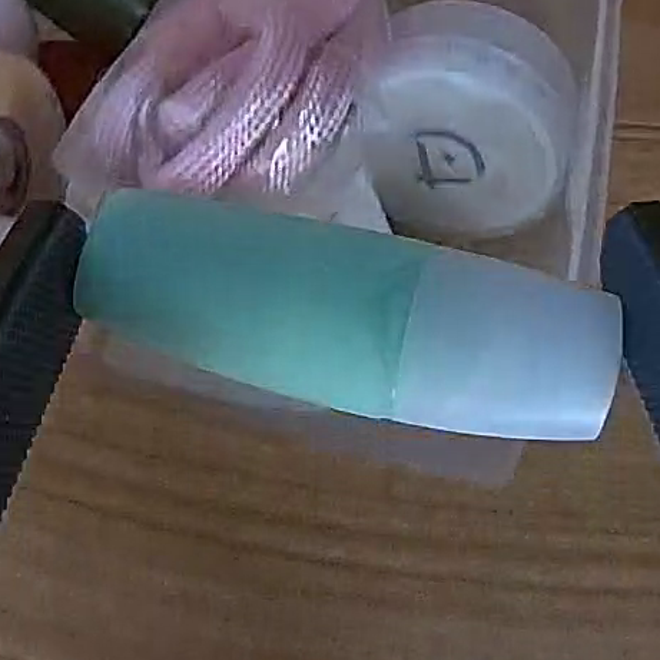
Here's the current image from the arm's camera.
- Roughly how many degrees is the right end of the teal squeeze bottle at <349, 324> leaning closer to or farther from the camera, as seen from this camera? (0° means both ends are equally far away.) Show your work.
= Ends: right <622, 376>; left <81, 251>
Axis, left to right (right, down, forward): (0.96, 0.24, -0.12)
Result: Closer by 6 degrees.
